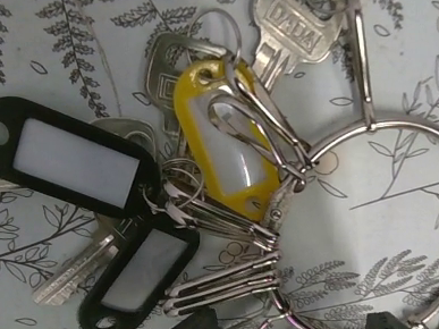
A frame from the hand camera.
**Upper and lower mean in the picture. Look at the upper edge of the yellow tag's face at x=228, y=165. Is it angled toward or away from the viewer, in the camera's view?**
toward the viewer

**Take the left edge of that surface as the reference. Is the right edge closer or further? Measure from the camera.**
further

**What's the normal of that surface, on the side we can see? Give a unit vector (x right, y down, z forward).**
[0.15, 0.17, -0.97]

